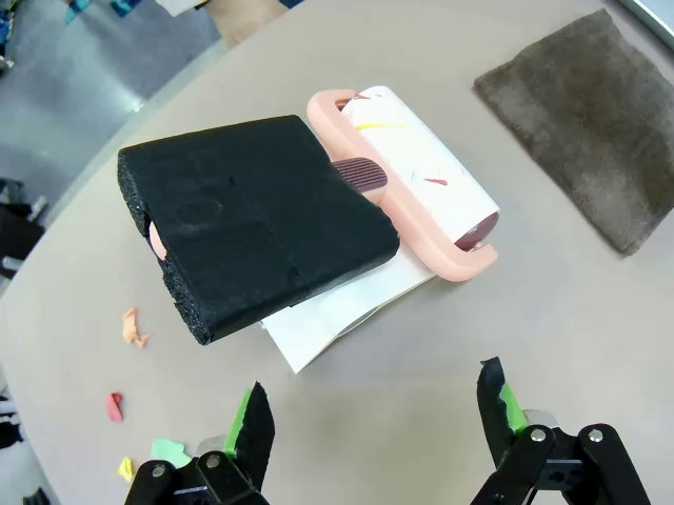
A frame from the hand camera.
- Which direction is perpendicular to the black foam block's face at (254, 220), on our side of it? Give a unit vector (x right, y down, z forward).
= x=0.35, y=-0.50, z=-0.79
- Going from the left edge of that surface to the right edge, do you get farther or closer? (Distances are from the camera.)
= Farther.
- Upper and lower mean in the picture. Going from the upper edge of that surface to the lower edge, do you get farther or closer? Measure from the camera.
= Closer.
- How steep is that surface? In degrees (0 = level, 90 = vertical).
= 38°.
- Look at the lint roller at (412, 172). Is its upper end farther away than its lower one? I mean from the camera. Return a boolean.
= True
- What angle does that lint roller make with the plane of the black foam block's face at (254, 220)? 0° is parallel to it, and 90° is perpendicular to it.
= 1°.
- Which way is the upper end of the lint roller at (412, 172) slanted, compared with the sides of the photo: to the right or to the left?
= Left.
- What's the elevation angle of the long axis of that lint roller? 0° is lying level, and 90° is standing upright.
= 0°.
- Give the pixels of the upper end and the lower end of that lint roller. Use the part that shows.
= (333, 78) and (484, 269)
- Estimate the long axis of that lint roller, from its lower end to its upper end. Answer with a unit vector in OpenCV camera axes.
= x=-0.53, y=-0.81, z=0.25
